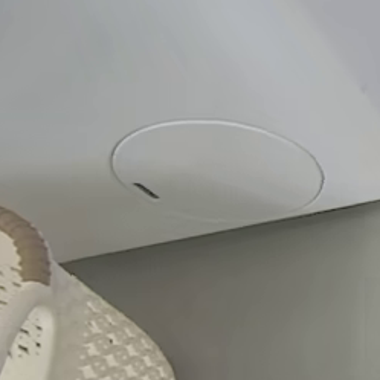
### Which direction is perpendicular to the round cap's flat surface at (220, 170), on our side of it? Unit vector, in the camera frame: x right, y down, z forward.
[-0.12, 0.86, -0.50]

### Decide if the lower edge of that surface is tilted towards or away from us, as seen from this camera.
away

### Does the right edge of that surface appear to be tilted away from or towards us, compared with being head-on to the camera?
towards

